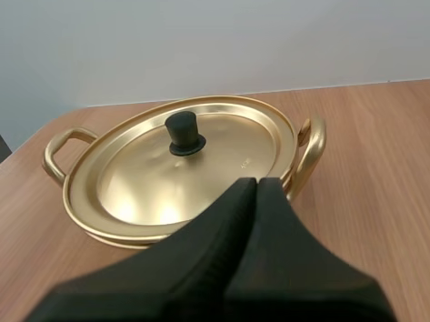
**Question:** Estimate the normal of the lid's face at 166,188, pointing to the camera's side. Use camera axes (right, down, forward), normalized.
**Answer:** [-0.26, -0.77, -0.58]

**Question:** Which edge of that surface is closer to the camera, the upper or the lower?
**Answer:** Lower.

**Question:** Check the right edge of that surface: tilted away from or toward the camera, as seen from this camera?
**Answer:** Toward.

